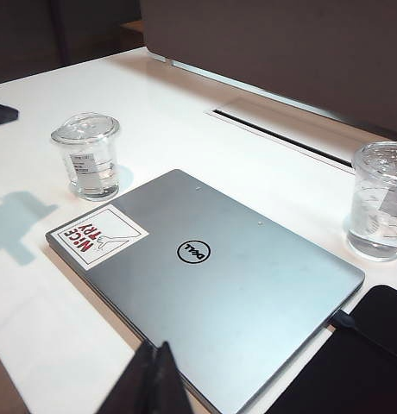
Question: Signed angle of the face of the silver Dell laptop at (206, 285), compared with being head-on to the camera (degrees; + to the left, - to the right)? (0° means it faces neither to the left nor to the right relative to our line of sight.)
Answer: 1

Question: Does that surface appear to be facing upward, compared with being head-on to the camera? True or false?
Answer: true

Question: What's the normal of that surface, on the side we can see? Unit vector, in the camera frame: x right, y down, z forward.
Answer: x=-0.02, y=-0.79, z=-0.61

